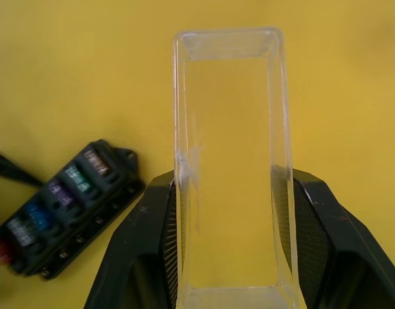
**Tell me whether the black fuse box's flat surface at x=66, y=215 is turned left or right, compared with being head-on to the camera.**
left

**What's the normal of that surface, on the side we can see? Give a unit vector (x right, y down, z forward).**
(-0.08, -0.20, -0.98)

